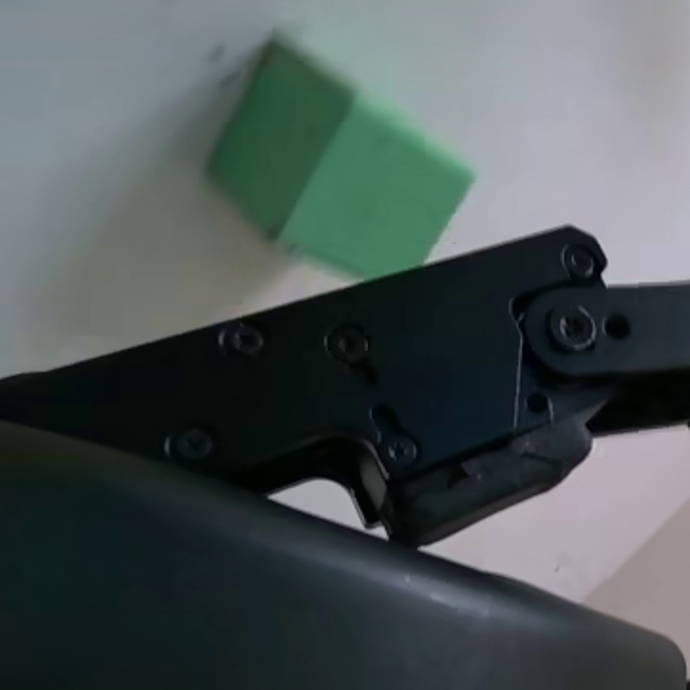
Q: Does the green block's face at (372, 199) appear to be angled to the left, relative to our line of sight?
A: Nope.
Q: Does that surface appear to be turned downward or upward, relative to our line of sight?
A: Down.
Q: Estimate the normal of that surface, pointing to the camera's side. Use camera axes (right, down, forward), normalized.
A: x=0.46, y=0.48, z=-0.74
